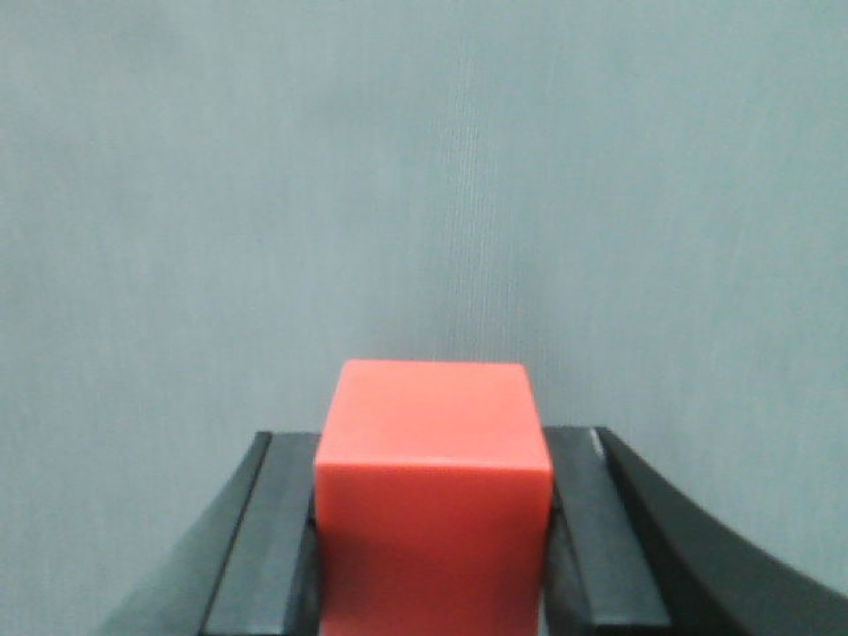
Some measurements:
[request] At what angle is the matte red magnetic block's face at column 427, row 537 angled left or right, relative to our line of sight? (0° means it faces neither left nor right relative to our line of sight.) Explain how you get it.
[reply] Normal (right, down, forward): (-0.01, 0.40, -0.92)
Result: 0°.
